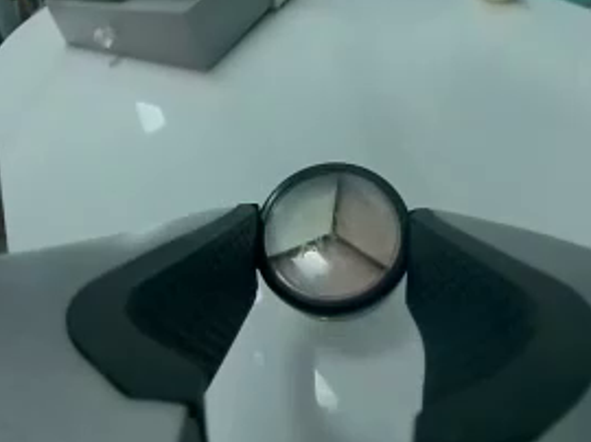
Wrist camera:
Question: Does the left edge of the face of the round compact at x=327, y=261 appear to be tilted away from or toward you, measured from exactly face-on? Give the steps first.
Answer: Normal (right, down, forward): (-0.27, 0.04, -0.96)
Result: Away from me

